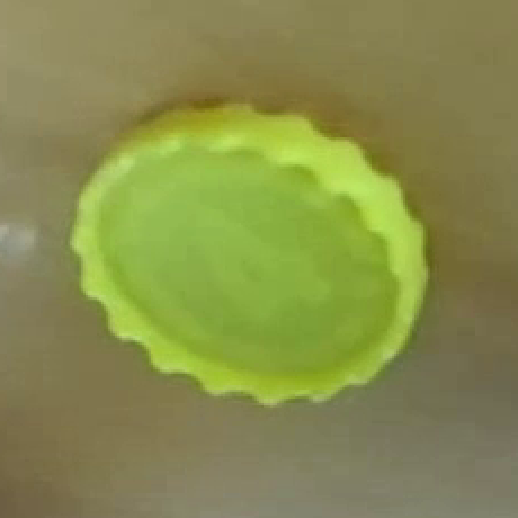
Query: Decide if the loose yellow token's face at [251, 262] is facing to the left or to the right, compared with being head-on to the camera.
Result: Left
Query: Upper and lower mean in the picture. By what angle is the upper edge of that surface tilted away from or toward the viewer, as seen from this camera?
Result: Toward by 39°
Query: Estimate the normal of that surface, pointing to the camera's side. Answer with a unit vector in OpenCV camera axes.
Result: (-0.32, 0.59, -0.74)
